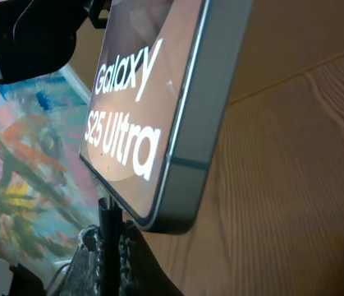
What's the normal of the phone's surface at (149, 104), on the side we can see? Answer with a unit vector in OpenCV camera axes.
[-0.85, -0.21, -0.49]
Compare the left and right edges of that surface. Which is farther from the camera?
left
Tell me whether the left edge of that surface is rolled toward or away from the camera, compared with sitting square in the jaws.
away
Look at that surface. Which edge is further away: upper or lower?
upper
